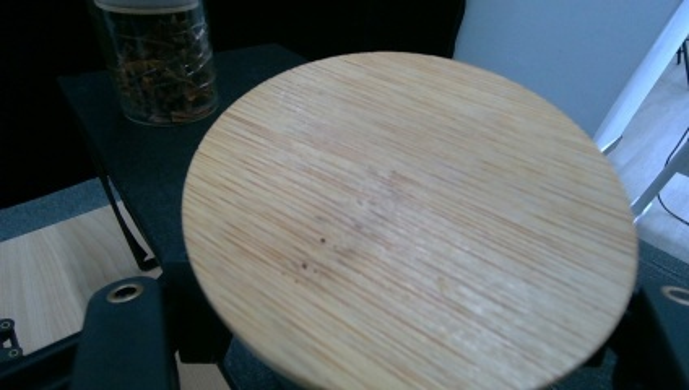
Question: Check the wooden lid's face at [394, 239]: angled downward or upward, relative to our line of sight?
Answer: Up

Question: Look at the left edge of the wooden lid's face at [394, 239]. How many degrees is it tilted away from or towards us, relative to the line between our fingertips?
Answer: 0 deg

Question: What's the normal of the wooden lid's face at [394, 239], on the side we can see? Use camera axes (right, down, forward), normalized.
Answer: (0.00, -0.61, -0.79)

